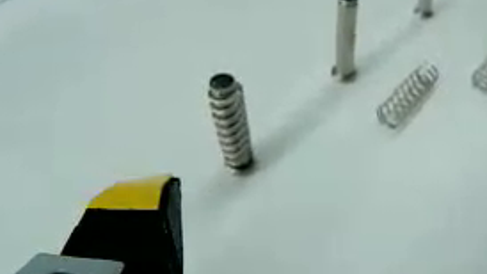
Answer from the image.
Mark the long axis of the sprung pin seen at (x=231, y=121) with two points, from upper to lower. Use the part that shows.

(x=222, y=73) and (x=241, y=170)

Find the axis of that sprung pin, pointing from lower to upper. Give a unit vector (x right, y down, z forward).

x=-0.11, y=-0.66, z=-0.75

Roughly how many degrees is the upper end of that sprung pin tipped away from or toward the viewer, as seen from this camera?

47° toward.

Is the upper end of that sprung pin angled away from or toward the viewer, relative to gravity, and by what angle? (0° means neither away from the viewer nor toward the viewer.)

1° away.

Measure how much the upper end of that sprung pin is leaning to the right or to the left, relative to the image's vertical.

11° left.

